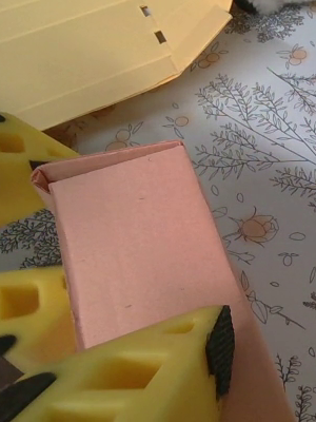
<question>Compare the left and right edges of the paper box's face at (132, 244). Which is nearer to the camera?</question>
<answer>The right edge.</answer>
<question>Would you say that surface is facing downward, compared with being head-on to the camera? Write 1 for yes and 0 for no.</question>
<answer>0</answer>
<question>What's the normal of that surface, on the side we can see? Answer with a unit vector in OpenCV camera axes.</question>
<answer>x=-0.20, y=-0.49, z=-0.85</answer>
